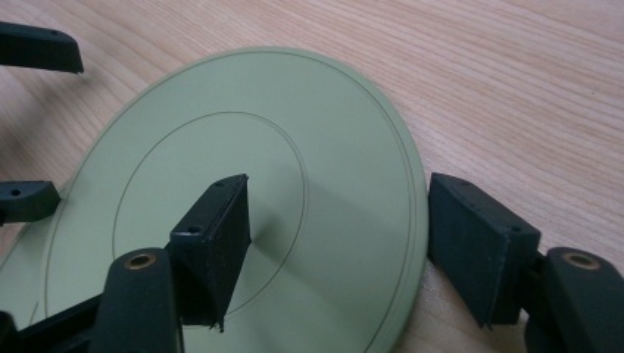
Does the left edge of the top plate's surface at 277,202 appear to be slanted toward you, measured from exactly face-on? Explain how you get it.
Normal (right, down, forward): x=-0.27, y=-0.37, z=-0.89
Result: no
